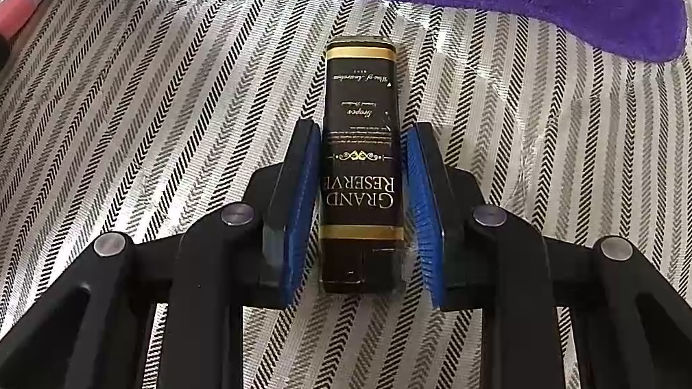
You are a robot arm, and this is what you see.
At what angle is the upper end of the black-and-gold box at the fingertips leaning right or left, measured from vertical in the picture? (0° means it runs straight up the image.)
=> 0 deg
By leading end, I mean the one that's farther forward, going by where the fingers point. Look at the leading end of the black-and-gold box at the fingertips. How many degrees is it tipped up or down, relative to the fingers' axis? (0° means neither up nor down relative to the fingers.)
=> 44 deg up
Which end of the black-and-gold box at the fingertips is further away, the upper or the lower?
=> upper
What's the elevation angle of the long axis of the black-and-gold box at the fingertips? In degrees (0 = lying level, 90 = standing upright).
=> 1 deg
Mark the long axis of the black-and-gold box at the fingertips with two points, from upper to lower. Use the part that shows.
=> (362, 38) and (361, 294)
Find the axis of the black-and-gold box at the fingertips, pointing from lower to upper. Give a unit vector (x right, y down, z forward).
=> [0.02, -0.99, 0.15]
